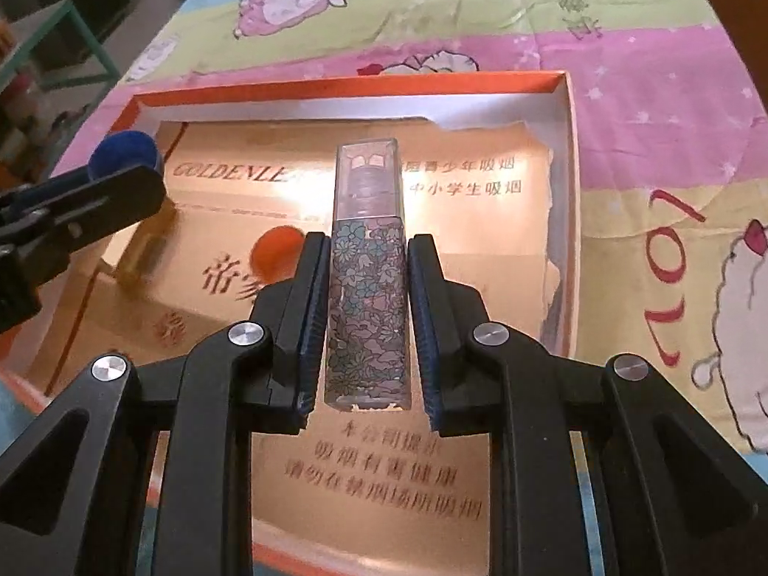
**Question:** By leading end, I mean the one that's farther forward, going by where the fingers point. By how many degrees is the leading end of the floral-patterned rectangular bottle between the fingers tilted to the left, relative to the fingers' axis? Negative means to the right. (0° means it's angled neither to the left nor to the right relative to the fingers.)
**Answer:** 1

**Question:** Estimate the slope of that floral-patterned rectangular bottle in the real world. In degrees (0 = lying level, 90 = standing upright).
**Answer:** 6 degrees

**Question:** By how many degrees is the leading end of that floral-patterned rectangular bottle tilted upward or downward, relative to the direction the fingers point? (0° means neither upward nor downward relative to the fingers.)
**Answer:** up by 36 degrees

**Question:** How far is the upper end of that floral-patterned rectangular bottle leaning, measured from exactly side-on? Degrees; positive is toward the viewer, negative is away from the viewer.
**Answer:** -23

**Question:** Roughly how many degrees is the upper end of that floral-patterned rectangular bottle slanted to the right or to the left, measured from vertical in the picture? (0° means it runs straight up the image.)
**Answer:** left by 1 degree

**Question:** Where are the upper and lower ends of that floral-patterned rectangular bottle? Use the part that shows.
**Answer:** (367, 139) and (371, 411)

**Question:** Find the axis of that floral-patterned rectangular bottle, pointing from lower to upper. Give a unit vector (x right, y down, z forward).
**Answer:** (-0.03, -0.95, 0.33)

